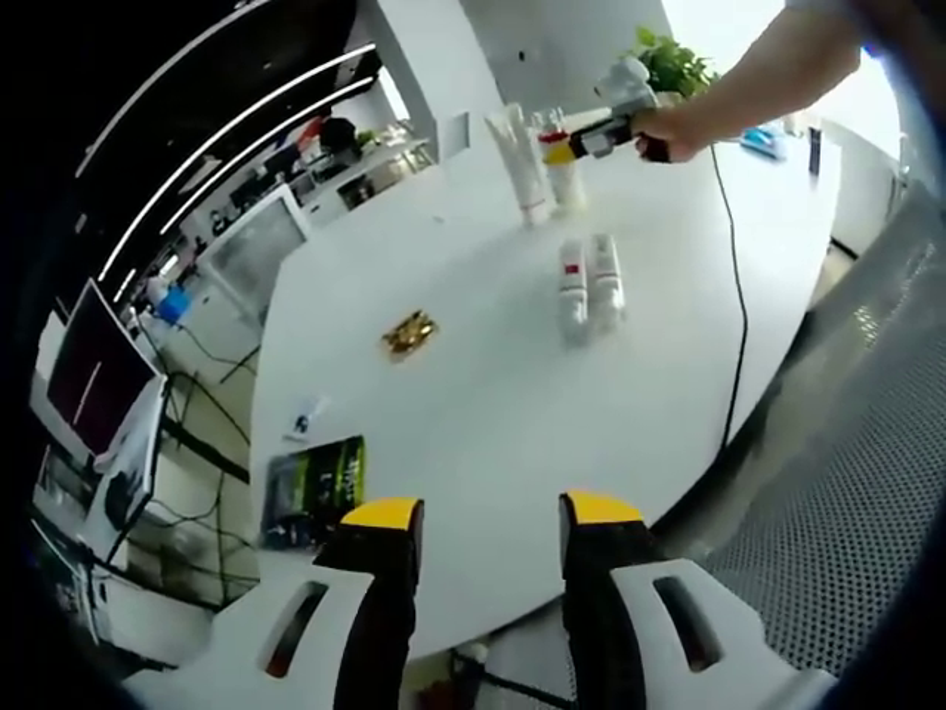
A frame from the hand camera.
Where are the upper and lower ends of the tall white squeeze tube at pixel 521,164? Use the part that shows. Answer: 501,106 and 539,223
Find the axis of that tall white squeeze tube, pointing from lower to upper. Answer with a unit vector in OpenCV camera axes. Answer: x=-0.34, y=-0.64, z=-0.68
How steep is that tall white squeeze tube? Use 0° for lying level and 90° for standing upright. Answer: 88 degrees
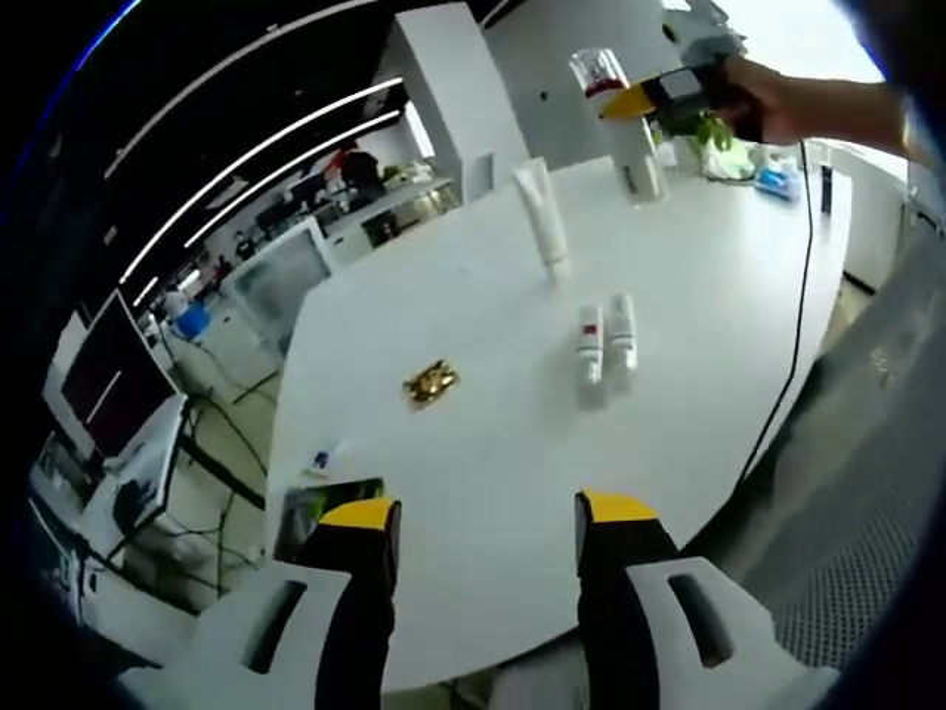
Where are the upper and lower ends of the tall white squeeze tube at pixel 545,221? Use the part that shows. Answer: 525,161 and 562,282
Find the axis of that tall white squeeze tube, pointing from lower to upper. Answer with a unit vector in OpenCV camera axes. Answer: x=-0.36, y=-0.73, z=-0.59
